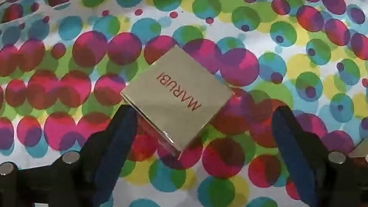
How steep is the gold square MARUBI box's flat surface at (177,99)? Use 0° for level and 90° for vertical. 6 degrees
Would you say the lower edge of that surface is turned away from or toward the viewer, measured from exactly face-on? Toward
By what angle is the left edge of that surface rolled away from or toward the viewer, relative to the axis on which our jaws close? 4 degrees toward
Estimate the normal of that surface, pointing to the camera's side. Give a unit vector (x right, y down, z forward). x=0.01, y=-0.32, z=-0.95
